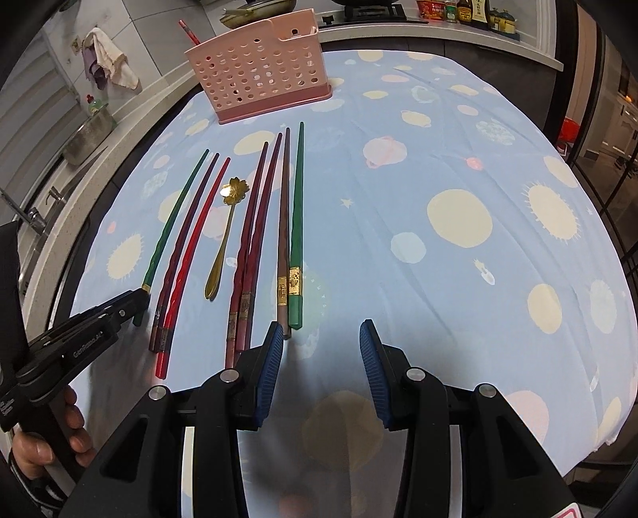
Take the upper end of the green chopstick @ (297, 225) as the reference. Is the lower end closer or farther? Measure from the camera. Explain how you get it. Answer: Ends: lower (295, 329); upper (302, 122)
Axis, upper to lower (right, down, forward): (0.03, 0.85, -0.53)
Result: closer
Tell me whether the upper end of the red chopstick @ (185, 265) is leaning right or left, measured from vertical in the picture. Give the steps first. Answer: Ends: upper (229, 157); lower (160, 378)
Result: right
